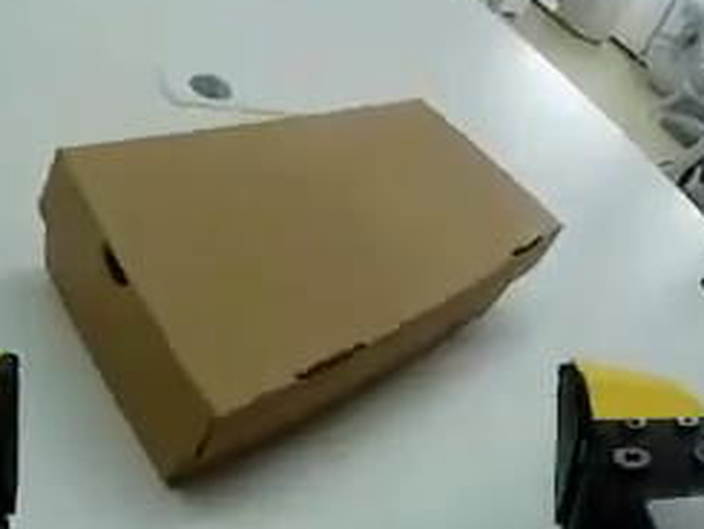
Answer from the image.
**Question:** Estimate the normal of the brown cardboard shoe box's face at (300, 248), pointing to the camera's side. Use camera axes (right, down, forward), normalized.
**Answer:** (0.39, -0.65, -0.65)

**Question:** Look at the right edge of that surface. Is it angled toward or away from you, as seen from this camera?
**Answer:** Away

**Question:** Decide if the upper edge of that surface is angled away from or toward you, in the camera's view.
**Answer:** Away

